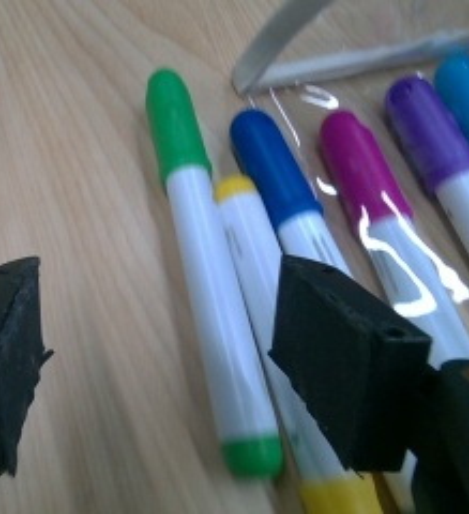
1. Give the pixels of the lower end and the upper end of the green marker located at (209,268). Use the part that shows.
(259,478) and (161,69)
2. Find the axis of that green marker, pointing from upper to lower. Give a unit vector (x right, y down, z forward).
x=0.23, y=0.89, z=-0.38
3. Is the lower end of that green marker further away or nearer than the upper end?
nearer
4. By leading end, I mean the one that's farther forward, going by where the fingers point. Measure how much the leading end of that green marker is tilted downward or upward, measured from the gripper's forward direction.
upward by 47°
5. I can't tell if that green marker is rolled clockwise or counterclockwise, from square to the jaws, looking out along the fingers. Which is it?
counterclockwise
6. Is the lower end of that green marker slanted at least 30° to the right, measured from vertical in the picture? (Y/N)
N
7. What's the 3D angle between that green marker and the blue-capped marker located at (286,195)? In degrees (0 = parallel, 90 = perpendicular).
9°
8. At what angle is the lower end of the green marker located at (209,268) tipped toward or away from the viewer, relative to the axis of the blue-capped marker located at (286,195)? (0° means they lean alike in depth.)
0°
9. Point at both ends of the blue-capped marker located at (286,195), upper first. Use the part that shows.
(240,112) and (332,279)
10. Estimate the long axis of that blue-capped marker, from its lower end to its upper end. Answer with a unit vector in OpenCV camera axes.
x=-0.37, y=-0.85, z=0.38
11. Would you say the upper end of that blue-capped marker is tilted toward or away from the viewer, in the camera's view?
away from the viewer
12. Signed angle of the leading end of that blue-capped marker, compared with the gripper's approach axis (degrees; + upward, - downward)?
44
